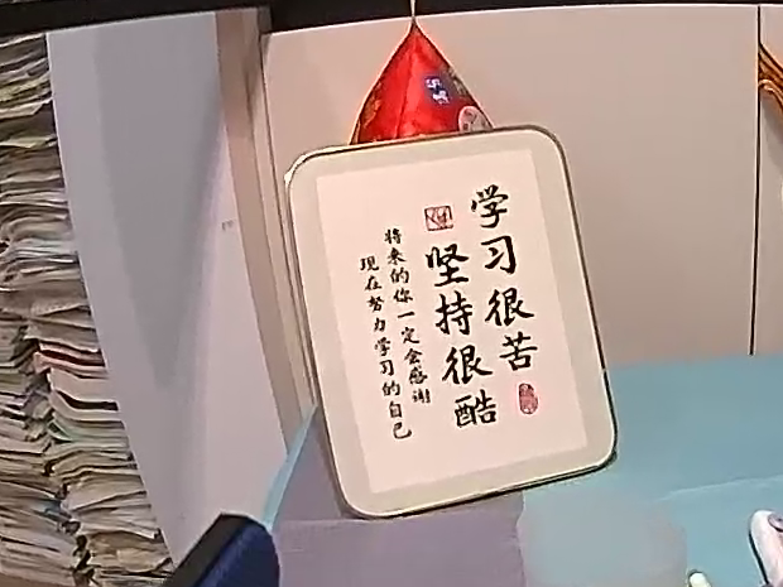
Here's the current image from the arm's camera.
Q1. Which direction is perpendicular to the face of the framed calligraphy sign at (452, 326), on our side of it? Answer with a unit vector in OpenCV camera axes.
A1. [0.06, -0.11, -0.99]

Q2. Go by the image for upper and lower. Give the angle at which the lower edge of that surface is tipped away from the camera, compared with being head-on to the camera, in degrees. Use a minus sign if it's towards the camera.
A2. -4

